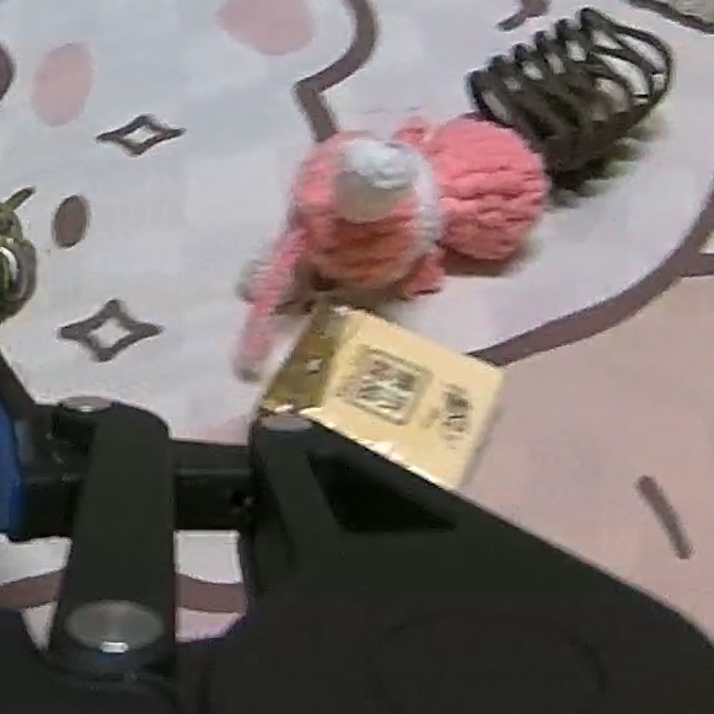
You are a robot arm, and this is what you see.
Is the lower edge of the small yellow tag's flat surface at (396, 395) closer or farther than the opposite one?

closer

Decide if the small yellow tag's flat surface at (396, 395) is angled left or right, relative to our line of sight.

right

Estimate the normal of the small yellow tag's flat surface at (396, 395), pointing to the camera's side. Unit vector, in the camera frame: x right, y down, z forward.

[0.12, -0.58, -0.81]

